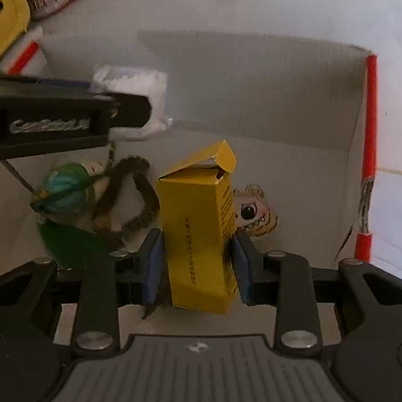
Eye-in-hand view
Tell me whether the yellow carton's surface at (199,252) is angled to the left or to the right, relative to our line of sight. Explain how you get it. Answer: Normal (right, down, forward): (-0.30, 0.30, -0.90)
Result: left
